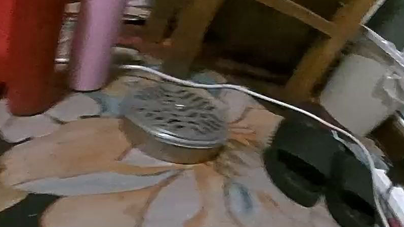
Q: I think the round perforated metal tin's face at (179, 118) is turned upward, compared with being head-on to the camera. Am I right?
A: yes
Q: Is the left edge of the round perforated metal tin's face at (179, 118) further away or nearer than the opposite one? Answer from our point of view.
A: nearer
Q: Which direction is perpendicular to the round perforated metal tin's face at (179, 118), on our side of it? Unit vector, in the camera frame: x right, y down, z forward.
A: x=0.36, y=-0.81, z=-0.47
